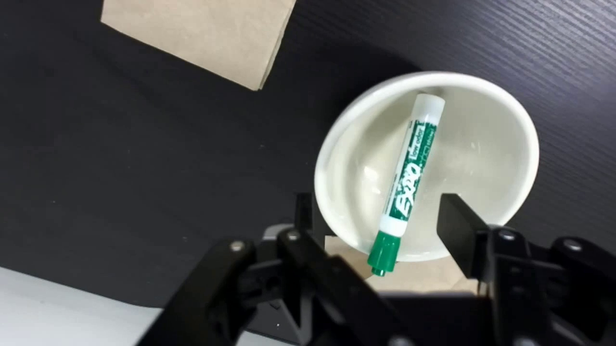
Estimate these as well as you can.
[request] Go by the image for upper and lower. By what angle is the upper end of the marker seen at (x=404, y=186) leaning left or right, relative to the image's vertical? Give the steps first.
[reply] Ends: upper (x=432, y=95); lower (x=377, y=275)
Result: right by 17 degrees
